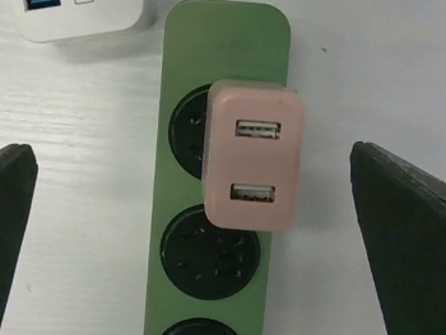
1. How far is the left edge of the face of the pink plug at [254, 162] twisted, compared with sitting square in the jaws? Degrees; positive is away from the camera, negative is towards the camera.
0
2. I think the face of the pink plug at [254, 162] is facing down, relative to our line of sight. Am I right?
Yep
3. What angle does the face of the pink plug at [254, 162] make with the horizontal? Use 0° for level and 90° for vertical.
2 deg
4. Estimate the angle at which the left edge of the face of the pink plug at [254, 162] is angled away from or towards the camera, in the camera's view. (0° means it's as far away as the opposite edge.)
Towards the camera by 6 deg
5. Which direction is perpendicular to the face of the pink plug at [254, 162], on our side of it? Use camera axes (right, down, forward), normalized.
x=0.05, y=0.21, z=-0.98
